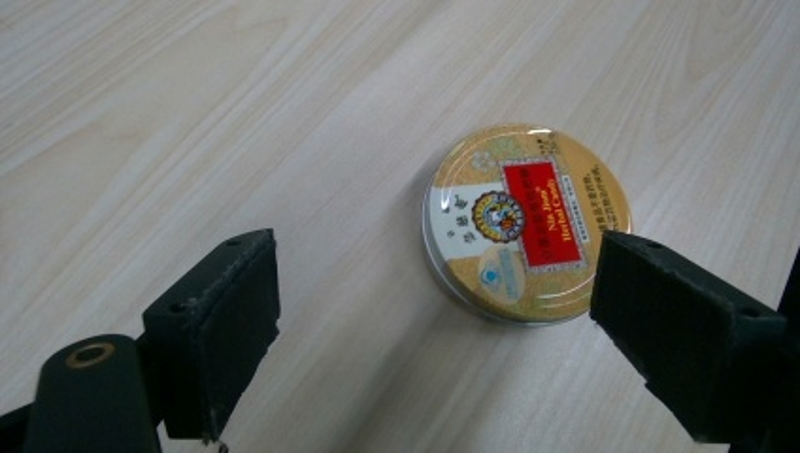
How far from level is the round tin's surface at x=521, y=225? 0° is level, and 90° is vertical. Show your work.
Normal (right, down, forward): x=0.08, y=-0.34, z=-0.94
Up: x=0.08, y=-0.33, z=-0.94
Result: 1 degree
